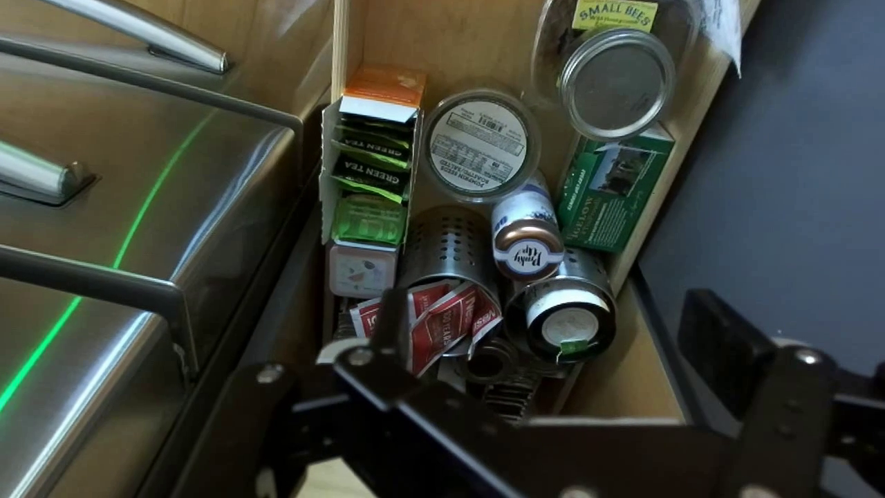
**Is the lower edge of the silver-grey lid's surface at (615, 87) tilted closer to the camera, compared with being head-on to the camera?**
No

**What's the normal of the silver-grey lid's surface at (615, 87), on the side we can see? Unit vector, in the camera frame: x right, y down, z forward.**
[-0.04, 0.62, -0.79]

